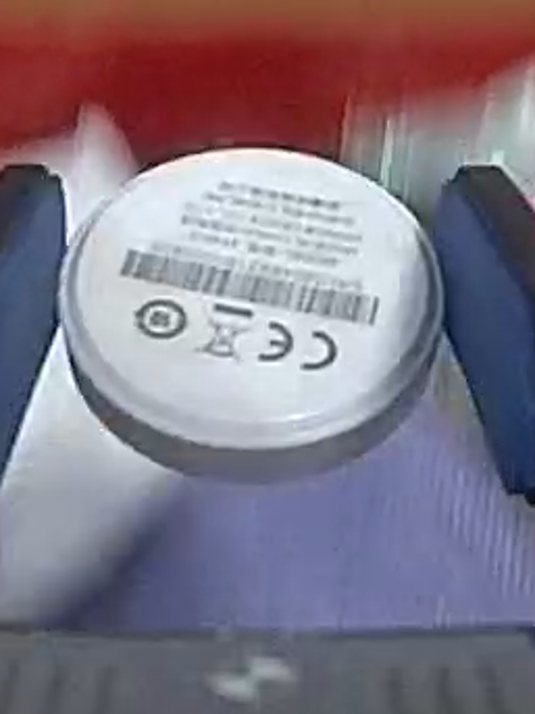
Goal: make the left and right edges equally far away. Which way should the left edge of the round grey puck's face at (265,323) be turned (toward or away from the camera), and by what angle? Turn it 2° toward the camera.
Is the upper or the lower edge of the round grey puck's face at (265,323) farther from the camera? Upper.
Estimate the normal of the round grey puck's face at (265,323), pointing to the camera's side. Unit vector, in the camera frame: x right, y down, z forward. x=-0.03, y=-0.55, z=-0.84
